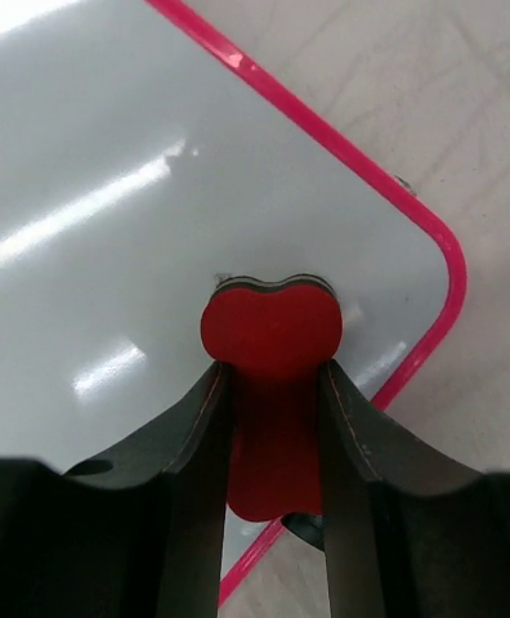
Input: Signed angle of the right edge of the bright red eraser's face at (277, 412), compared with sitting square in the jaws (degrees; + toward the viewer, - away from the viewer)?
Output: -2
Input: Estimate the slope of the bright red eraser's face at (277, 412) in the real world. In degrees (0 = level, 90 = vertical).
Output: 34 degrees
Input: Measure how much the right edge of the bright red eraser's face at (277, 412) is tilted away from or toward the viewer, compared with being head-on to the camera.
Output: 2 degrees away
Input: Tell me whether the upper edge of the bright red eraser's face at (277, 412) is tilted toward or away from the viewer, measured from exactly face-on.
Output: toward
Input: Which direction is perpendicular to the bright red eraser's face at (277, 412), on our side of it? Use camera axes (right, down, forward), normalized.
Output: x=0.00, y=0.25, z=-0.97
